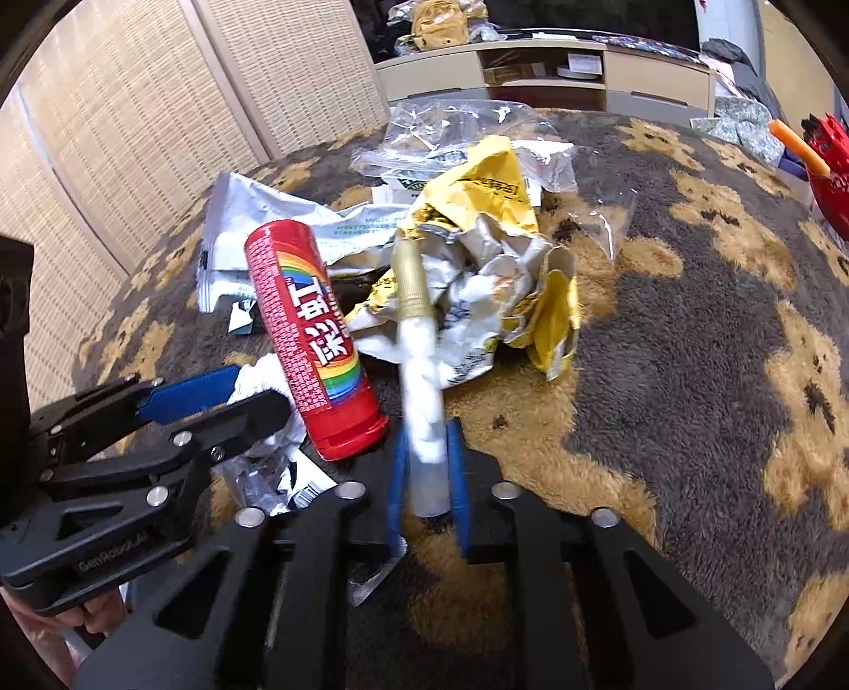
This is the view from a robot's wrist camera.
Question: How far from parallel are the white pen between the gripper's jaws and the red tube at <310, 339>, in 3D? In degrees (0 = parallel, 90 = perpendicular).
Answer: 21°

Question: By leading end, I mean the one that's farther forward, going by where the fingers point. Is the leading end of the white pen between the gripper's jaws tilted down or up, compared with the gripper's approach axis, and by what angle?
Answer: up by 66°

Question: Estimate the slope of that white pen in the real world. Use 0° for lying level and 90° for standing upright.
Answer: 27°

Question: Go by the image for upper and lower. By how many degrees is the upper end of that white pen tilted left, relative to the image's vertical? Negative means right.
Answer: 5

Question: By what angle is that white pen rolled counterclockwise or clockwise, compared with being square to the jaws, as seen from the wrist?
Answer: counterclockwise by 6°

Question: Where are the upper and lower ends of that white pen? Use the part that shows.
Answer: <408, 233> and <433, 518>

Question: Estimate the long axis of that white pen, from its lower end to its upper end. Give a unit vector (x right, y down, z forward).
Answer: [-0.09, -0.98, 0.17]

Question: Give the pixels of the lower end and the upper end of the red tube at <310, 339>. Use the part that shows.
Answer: <359, 454> and <270, 221>

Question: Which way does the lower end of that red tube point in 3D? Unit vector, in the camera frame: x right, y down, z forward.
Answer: [0.37, 0.93, 0.06]

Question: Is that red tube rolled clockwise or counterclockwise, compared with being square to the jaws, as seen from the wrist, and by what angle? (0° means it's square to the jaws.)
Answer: counterclockwise by 22°

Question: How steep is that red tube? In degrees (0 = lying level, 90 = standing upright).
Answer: 42°

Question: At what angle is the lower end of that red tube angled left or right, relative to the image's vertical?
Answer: right by 21°

